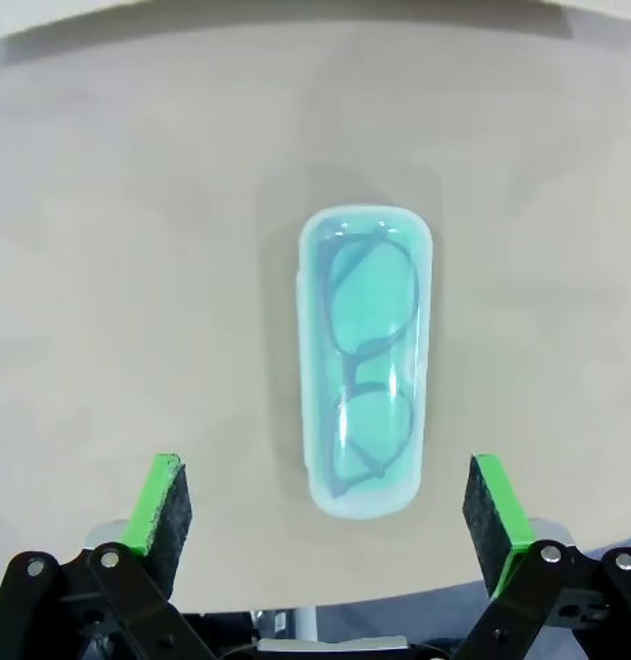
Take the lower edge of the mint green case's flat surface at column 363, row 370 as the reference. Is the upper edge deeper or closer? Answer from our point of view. Closer.
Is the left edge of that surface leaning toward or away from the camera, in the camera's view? Toward.
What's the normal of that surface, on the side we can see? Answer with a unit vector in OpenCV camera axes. x=0.08, y=0.23, z=-0.97
